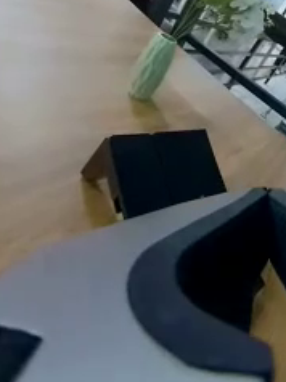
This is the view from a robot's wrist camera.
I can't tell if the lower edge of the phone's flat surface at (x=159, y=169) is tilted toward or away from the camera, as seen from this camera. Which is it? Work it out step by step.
Normal (right, down, forward): [0.45, -0.22, -0.87]
Result: Toward the camera.
